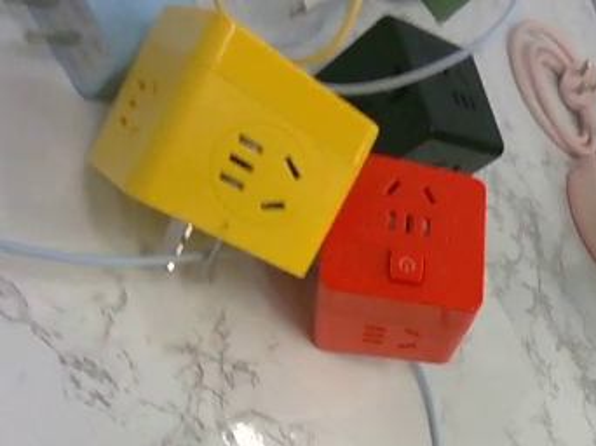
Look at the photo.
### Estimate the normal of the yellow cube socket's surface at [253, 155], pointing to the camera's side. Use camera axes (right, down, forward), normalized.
[0.35, 0.21, -0.92]

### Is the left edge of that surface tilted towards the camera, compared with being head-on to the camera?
Yes.

